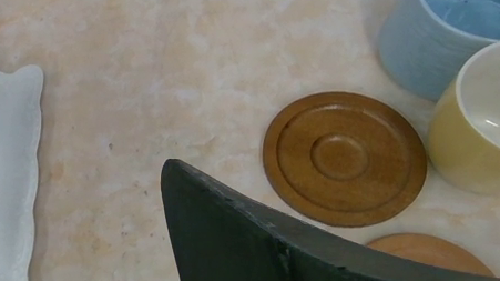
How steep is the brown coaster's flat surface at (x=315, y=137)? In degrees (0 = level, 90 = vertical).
1°.

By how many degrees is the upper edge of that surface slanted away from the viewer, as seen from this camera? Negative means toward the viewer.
20

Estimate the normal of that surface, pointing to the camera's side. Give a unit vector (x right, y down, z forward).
(0.01, -0.33, -0.94)

